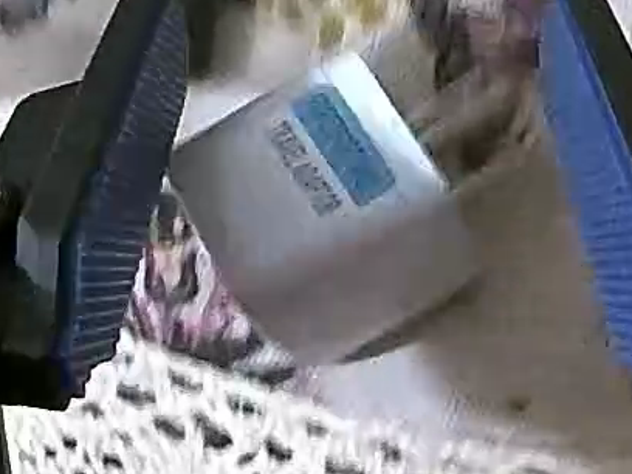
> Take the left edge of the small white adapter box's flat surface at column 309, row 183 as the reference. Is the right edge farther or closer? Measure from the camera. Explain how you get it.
Normal (right, down, forward): [-0.19, -0.02, -0.98]
Result: closer
